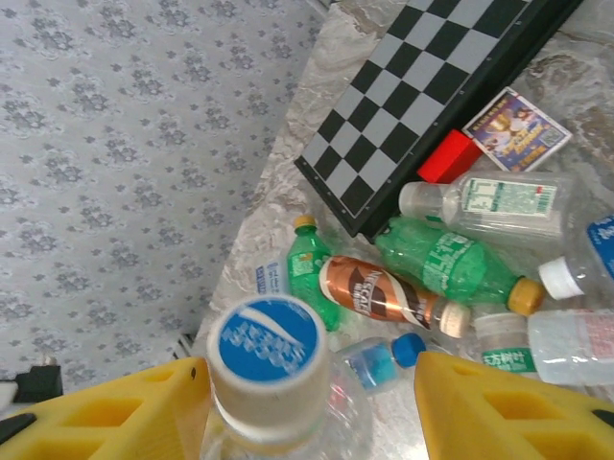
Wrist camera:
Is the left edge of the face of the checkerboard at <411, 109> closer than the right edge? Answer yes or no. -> no
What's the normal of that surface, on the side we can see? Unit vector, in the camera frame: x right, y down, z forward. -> [-0.71, -0.24, -0.66]
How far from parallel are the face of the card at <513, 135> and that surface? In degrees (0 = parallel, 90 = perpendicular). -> 0°
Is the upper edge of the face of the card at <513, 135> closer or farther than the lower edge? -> farther
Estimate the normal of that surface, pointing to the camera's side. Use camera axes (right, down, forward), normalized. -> [-0.71, -0.23, -0.67]
